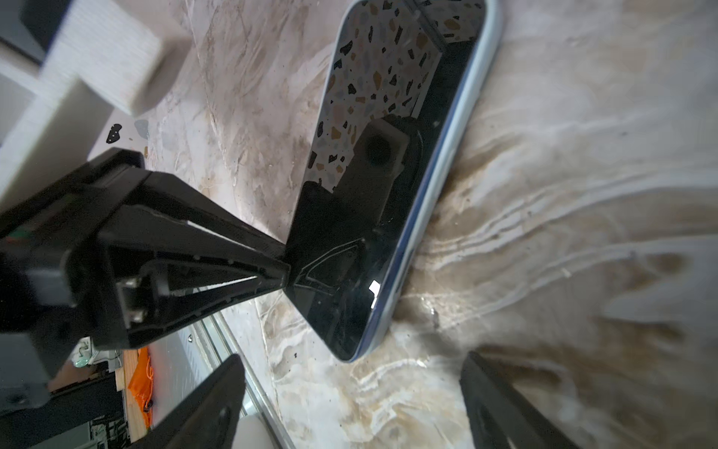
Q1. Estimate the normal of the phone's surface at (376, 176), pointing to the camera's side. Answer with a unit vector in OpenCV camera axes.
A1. x=-0.64, y=0.01, z=-0.77

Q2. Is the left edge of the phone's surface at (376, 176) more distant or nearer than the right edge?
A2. More distant.

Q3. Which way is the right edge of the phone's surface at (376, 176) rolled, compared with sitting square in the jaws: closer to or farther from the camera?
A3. Closer to the camera.

